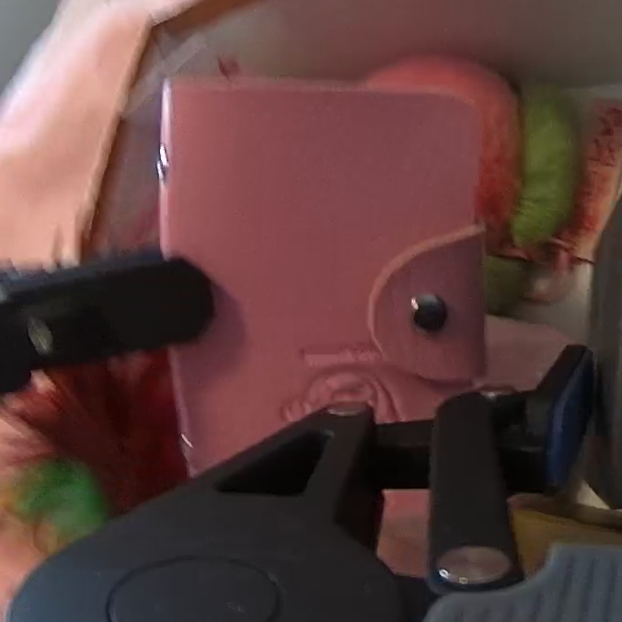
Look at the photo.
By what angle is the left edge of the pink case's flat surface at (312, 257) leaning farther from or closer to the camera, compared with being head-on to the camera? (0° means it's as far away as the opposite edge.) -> 5 degrees closer to the camera.
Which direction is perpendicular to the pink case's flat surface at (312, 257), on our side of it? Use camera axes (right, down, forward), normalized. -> x=0.08, y=0.14, z=-0.99
